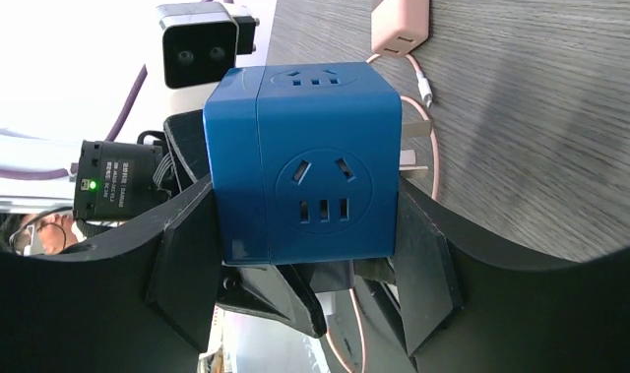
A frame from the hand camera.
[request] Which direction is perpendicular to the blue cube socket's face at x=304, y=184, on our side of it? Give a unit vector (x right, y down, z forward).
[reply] (0.06, 0.44, -0.89)
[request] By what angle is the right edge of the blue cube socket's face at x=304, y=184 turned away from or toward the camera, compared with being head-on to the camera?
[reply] 2° away from the camera
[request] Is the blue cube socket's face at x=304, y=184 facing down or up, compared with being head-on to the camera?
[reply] down
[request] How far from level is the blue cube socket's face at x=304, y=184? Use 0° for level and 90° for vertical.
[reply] 76°
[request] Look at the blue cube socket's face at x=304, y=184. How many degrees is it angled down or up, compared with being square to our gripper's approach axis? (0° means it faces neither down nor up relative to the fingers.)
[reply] 31° up
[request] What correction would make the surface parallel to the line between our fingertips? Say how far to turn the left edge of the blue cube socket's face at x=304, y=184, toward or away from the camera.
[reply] turn it 4° away from the camera
